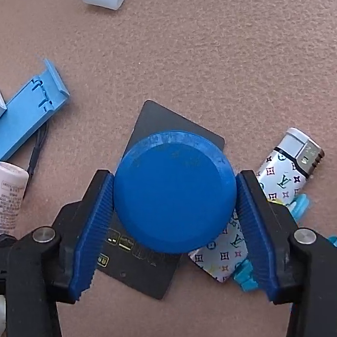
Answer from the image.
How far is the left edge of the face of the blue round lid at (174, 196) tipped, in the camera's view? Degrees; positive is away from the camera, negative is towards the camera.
5
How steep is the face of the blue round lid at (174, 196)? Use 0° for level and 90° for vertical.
12 degrees.
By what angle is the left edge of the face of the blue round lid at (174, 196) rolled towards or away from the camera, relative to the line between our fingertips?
Away from the camera by 6 degrees.
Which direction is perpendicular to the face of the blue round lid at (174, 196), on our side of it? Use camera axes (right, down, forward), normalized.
x=-0.11, y=0.07, z=-0.99
